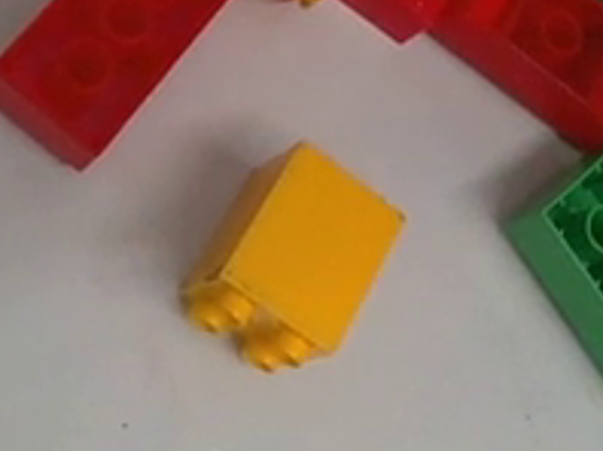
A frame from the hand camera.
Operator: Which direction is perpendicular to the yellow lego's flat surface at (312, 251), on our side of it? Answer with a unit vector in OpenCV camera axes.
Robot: [0.35, -0.17, -0.92]
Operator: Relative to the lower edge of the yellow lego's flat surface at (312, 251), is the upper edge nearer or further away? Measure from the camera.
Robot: further away
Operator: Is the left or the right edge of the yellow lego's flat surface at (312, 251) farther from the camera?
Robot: right
